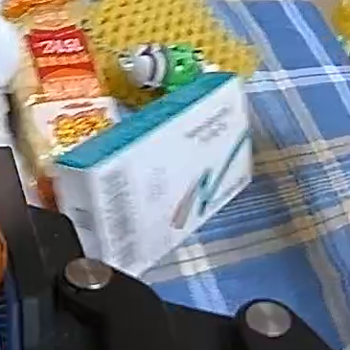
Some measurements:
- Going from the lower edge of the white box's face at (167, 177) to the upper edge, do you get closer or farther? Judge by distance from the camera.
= closer
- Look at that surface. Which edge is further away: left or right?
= the right edge
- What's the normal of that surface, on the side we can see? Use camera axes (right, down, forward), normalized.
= x=0.77, y=0.15, z=-0.61
